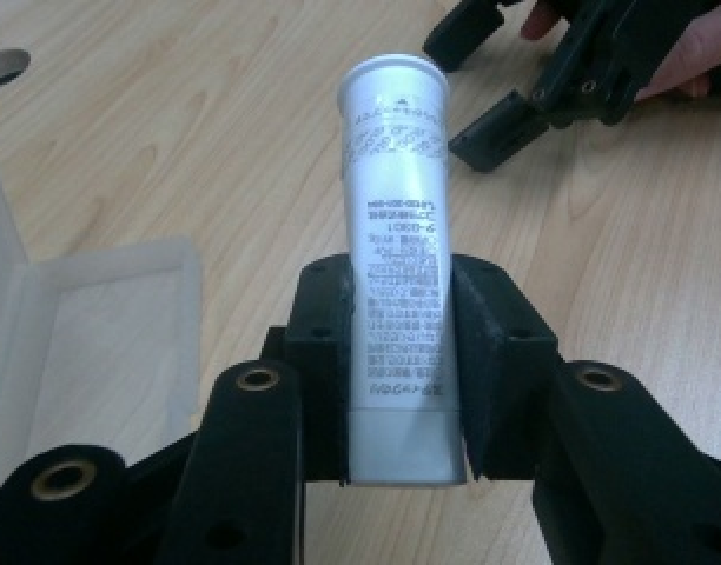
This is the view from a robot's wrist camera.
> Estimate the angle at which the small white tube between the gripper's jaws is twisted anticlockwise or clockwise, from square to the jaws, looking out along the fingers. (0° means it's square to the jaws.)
Anticlockwise by 1°
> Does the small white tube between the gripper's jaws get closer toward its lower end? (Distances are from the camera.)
Yes
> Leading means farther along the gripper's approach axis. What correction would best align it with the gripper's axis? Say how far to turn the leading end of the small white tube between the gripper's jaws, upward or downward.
Turn it down by 50°
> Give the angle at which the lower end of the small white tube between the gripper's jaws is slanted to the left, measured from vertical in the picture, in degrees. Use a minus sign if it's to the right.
-3
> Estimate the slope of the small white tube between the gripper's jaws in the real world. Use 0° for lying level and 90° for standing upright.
12°
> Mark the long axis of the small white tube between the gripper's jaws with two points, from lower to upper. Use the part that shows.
x=412, y=483 and x=388, y=55
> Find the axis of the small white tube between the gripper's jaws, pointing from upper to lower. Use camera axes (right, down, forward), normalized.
x=0.02, y=0.93, z=-0.37
